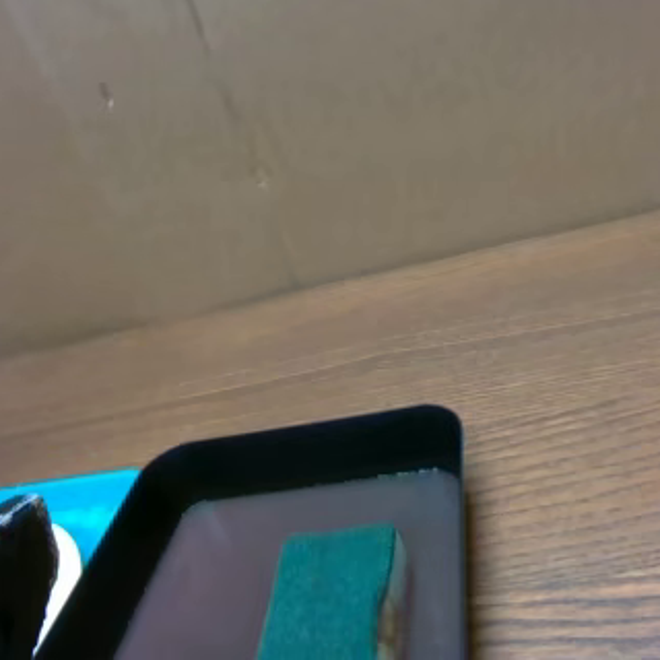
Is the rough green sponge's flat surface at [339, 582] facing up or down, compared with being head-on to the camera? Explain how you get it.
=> Normal (right, down, forward): [-0.30, -0.84, -0.45]
Result: up
